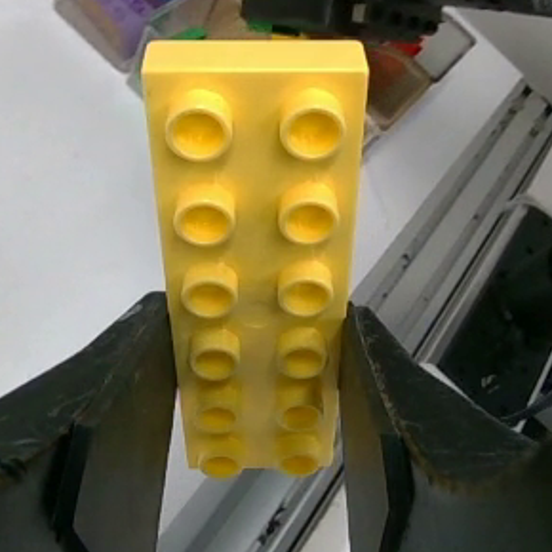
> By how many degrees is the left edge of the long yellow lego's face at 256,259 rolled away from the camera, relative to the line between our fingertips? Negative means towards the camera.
-3
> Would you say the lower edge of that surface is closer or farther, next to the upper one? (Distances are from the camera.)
Farther
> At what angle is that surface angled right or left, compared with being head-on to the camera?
0 degrees
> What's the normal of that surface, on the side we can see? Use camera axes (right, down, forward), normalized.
(0.03, 0.64, -0.77)
